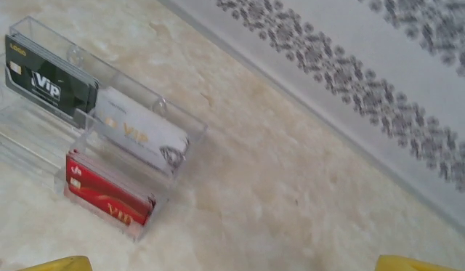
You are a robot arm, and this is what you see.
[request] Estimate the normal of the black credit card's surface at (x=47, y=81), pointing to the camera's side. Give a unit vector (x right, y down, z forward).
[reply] [-0.29, 0.38, -0.88]
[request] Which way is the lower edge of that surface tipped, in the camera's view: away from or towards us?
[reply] Away from us.
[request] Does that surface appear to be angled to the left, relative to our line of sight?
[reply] Yes.
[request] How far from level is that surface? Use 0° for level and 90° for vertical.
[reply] 69 degrees.
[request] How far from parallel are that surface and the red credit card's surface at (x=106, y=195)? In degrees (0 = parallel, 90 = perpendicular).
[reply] 3 degrees.
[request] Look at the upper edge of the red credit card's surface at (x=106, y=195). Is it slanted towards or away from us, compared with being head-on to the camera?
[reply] Towards us.
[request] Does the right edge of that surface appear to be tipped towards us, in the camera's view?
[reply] Yes.
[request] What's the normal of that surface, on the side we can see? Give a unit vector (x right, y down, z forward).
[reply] [-0.28, 0.43, -0.86]
